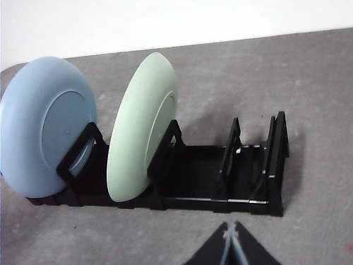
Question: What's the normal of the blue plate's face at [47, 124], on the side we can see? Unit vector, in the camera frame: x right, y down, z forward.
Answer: (0.93, 0.20, -0.30)

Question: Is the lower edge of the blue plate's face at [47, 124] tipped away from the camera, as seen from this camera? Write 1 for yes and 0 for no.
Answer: 1

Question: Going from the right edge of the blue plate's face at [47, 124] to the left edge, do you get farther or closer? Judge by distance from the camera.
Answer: Closer.

